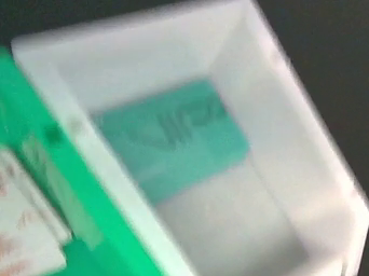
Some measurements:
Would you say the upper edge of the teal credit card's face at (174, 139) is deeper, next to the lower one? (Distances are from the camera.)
yes
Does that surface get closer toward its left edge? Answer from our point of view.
yes
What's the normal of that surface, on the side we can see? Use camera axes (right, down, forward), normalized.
[0.25, -0.32, -0.91]
